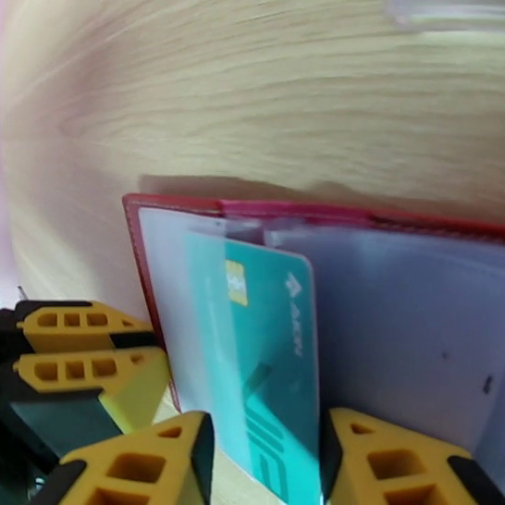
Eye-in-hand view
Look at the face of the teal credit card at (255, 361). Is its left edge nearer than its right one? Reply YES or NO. NO
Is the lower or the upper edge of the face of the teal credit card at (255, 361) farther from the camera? lower
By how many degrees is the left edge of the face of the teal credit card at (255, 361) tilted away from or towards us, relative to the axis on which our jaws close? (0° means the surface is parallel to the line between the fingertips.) 50° away
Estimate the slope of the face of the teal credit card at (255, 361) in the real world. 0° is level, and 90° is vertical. 6°
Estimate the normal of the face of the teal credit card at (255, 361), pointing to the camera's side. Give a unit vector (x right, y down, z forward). (-0.78, 0.22, -0.58)
